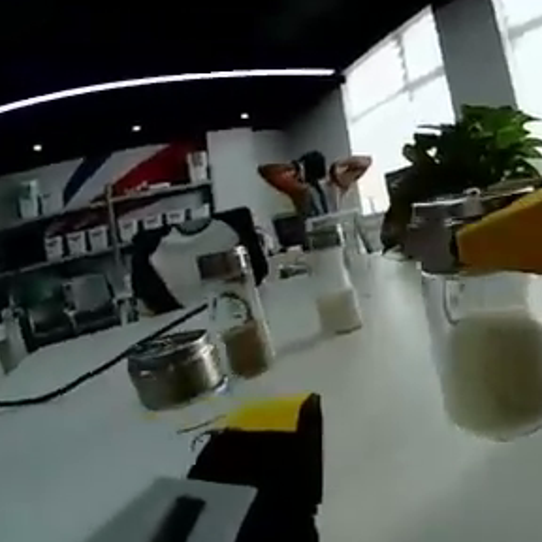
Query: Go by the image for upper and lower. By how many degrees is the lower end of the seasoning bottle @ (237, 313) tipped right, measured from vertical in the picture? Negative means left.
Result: 17
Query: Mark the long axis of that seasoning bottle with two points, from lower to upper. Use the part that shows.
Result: (258, 375) and (220, 250)
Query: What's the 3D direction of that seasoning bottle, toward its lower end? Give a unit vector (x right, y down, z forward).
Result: x=0.25, y=0.97, z=0.04
